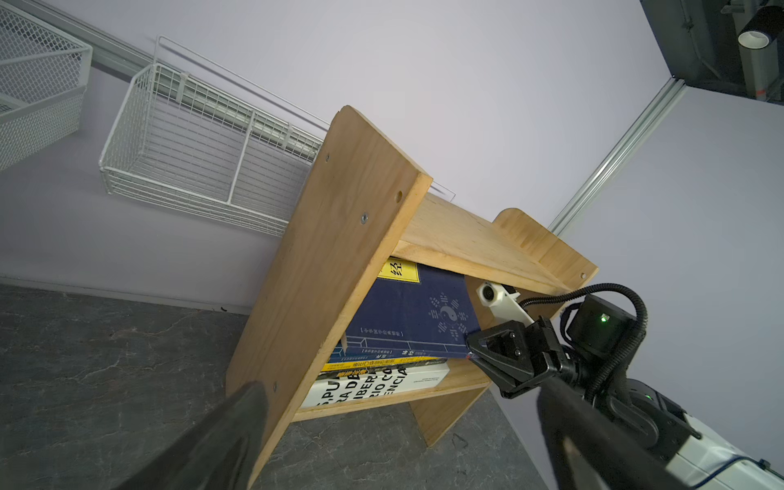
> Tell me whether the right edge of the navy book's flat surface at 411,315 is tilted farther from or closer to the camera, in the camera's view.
farther from the camera
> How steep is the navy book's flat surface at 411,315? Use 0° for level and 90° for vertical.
18°
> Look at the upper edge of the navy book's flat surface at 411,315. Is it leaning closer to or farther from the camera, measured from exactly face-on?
farther from the camera
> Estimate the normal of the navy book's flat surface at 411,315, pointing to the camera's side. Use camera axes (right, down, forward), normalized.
[0.47, -0.61, -0.64]
